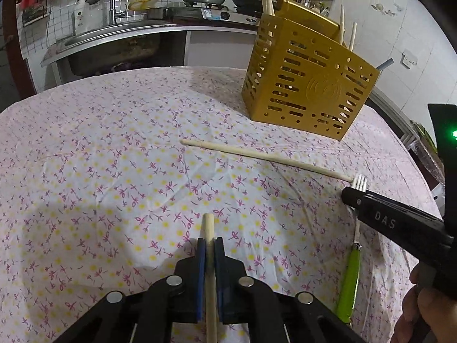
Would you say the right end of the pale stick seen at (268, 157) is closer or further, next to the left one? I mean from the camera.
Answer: further
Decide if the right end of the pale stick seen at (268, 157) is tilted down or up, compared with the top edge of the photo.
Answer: down
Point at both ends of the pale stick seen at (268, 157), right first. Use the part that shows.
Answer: (352, 180) and (180, 141)
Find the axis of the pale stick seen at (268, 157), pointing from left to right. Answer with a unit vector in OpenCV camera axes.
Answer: (0.97, 0.17, 0.15)
